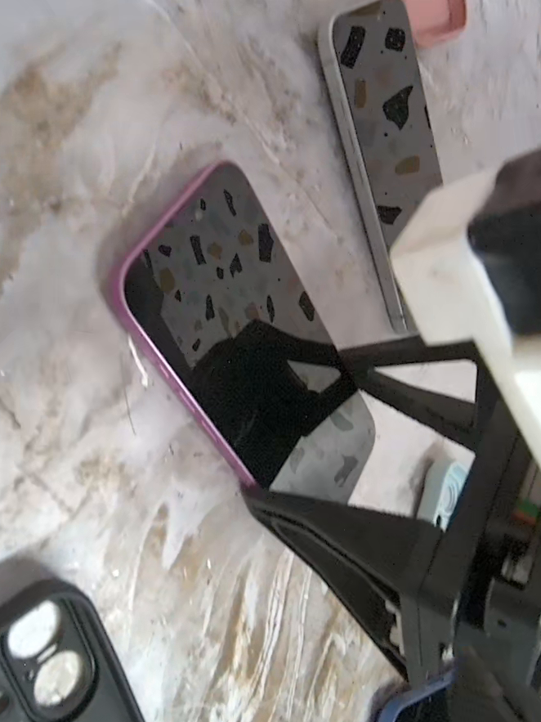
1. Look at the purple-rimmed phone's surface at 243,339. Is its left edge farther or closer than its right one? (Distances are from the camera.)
Closer.
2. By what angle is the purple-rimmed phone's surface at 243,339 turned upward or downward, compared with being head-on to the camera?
3 deg upward.
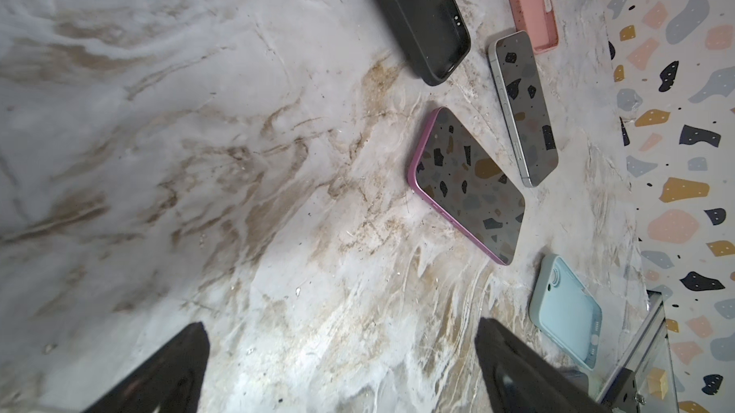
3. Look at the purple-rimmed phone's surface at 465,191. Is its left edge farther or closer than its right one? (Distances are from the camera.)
Closer.
